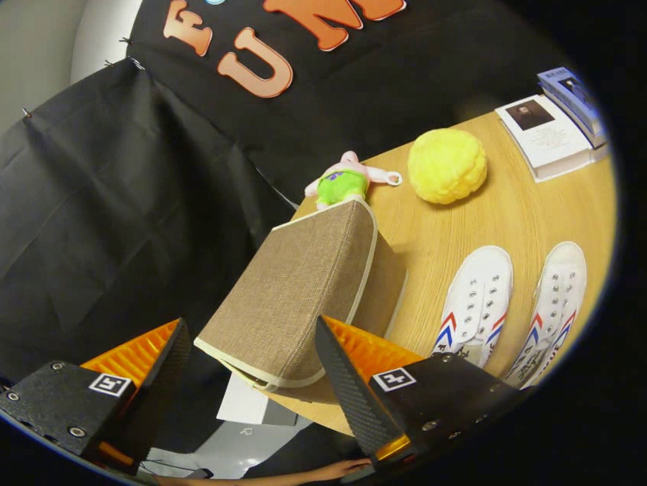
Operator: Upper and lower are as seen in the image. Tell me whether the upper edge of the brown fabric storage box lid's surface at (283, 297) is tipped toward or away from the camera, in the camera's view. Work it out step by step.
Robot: Normal (right, down, forward): [-0.59, -0.60, -0.53]
Result: away from the camera
